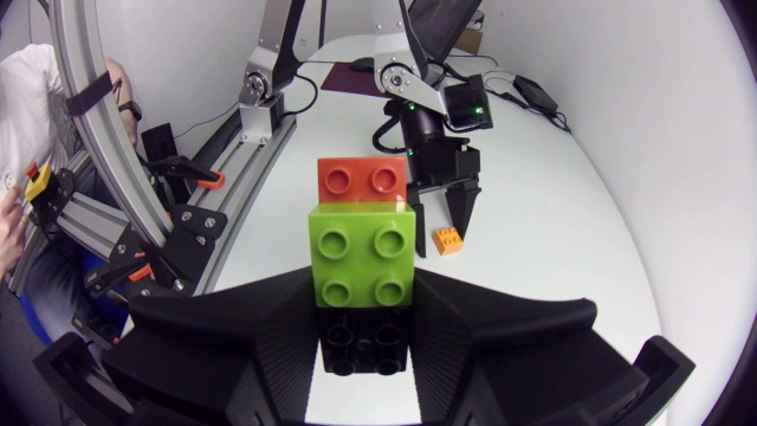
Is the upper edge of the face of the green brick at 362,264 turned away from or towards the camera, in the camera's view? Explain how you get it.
Normal (right, down, forward): x=0.07, y=0.25, z=-0.97
Result: Towards
